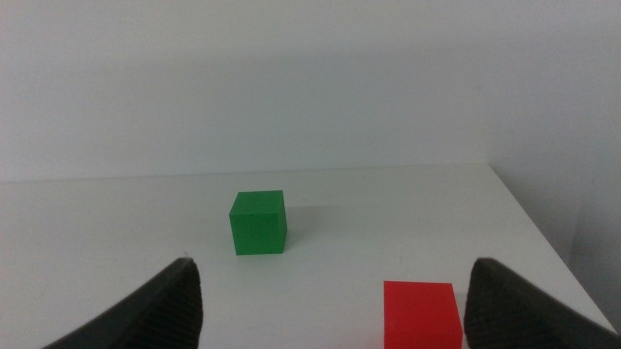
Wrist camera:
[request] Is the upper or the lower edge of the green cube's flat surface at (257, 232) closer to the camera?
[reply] upper
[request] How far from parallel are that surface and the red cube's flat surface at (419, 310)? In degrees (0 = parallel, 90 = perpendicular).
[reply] 90°
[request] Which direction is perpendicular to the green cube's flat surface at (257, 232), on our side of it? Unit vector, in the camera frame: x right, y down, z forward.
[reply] (-0.04, 0.43, -0.90)
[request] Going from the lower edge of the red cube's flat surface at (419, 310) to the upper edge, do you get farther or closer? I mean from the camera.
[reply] farther
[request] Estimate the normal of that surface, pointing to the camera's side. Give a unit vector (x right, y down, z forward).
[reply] (-0.04, -0.90, -0.43)
